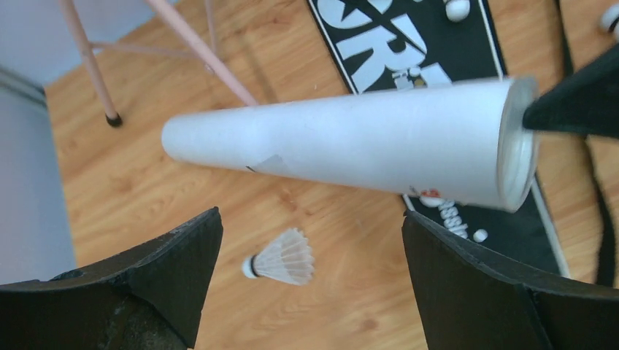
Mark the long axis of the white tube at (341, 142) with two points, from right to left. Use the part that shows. (538, 142) and (162, 142)
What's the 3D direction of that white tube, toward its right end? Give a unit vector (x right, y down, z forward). [0.68, 0.08, -0.73]
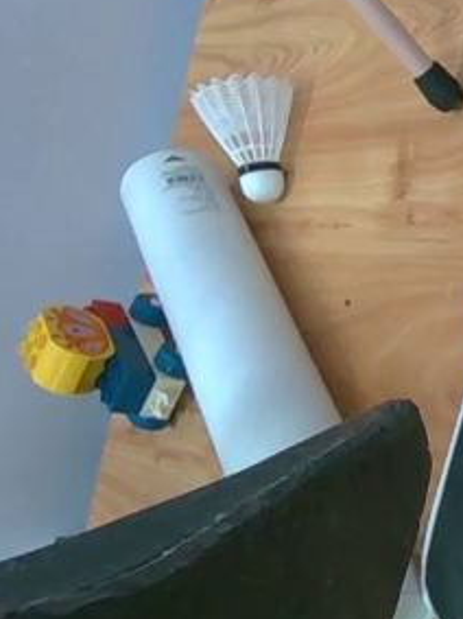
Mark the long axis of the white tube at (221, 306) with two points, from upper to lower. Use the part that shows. (154, 152) and (284, 451)
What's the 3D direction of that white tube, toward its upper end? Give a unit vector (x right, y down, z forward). [-0.25, -0.63, 0.73]
